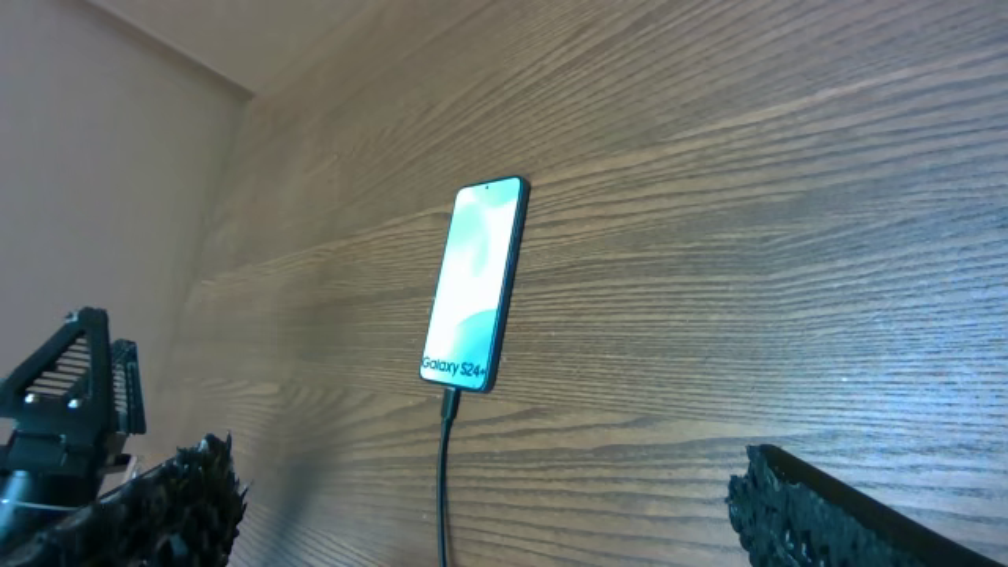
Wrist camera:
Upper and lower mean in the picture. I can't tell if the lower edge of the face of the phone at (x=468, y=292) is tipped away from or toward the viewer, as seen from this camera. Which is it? Toward the viewer.
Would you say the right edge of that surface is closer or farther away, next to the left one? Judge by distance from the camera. Closer.
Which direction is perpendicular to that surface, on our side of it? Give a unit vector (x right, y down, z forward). x=-0.68, y=-0.26, z=-0.69
